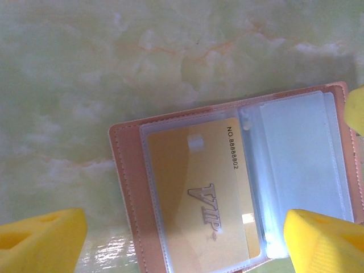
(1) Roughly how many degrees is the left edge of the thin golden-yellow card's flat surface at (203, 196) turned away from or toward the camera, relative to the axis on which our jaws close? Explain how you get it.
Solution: Normal (right, down, forward): x=0.23, y=0.05, z=-0.97
Line between the fingertips: x=1.00, y=0.01, z=-0.02
Result: 14 deg toward
